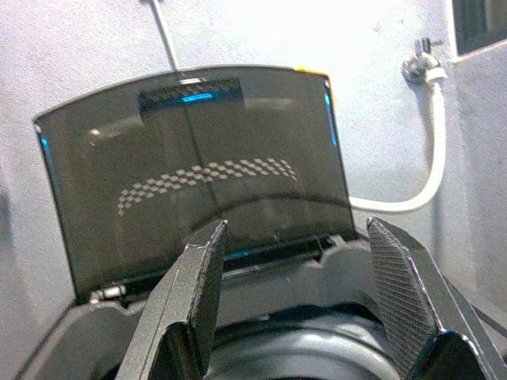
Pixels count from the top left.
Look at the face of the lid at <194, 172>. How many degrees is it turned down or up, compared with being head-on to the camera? 3 degrees down.
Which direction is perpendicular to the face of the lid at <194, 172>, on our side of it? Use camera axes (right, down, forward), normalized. [0.16, 0.11, -0.98]
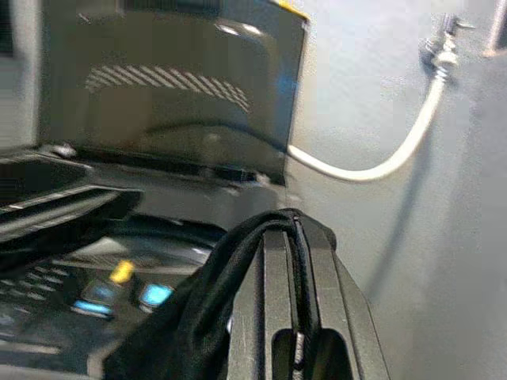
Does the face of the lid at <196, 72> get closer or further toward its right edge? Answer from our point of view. Closer.
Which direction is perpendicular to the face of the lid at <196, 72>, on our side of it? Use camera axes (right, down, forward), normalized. [-0.08, 0.23, -0.97]
